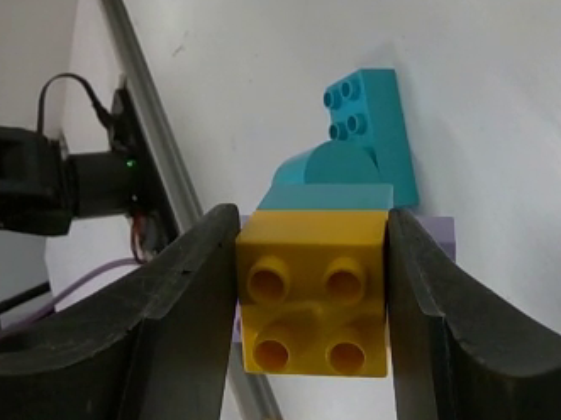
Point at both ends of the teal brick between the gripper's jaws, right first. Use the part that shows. (392,197) and (258,196)
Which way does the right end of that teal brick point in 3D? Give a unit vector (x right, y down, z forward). [0.98, 0.01, -0.18]
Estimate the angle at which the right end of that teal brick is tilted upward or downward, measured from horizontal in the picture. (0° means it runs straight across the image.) 0°
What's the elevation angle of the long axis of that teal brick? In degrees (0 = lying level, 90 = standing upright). 51°
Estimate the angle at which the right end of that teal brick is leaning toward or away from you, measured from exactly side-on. Toward me by 7°
